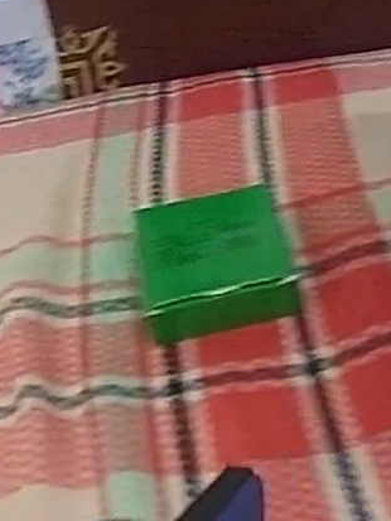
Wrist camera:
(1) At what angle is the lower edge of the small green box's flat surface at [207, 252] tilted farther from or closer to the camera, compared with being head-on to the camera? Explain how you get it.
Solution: Normal (right, down, forward): [-0.18, -0.73, -0.65]
Result: 49 degrees closer to the camera
